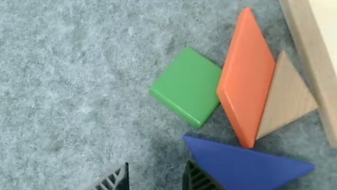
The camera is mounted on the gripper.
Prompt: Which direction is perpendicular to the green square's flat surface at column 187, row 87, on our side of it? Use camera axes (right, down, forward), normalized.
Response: (-0.09, -0.34, -0.94)

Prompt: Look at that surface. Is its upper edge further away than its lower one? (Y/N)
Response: Y

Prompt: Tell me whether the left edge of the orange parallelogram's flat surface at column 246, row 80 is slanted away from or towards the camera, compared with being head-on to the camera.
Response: Towards the camera.

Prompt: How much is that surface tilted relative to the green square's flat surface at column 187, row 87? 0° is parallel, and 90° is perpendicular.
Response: 34°.

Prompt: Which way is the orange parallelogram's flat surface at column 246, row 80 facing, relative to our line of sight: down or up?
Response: Up.

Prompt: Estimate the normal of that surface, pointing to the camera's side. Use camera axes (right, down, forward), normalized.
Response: (0.46, -0.17, -0.87)

